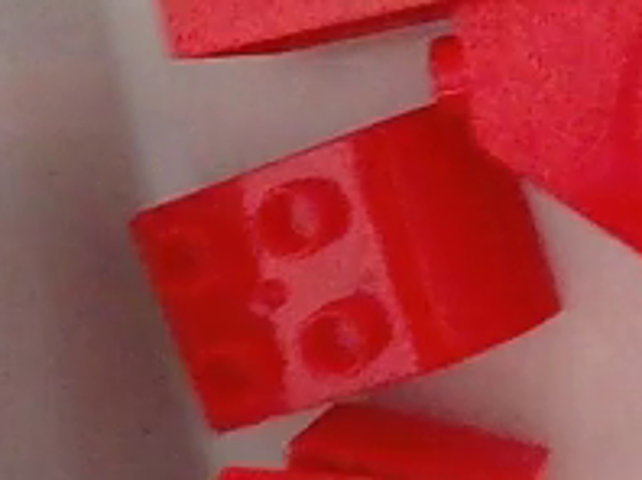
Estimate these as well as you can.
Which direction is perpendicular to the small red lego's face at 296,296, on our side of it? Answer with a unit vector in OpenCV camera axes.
x=-0.36, y=0.20, z=-0.91
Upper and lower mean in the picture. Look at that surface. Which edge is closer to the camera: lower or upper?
The upper edge
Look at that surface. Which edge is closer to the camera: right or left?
The right edge
